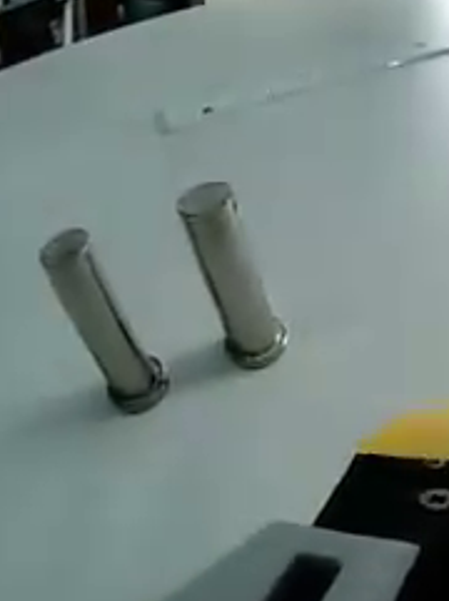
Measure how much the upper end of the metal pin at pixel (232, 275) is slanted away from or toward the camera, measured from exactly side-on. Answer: toward the camera by 37 deg
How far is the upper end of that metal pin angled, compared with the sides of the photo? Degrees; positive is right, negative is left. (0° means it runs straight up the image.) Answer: -19
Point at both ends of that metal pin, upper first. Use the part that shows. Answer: (203, 184) and (267, 365)
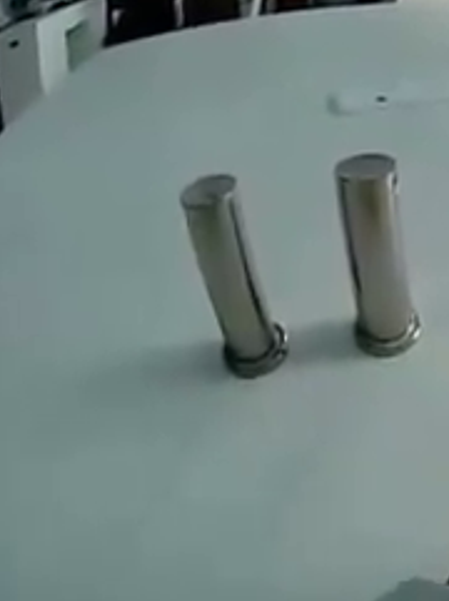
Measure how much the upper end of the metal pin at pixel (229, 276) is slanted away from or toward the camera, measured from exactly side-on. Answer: toward the camera by 33 deg
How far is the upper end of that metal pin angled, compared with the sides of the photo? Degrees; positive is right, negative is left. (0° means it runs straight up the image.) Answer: -18
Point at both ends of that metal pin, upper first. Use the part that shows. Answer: (203, 178) and (265, 372)
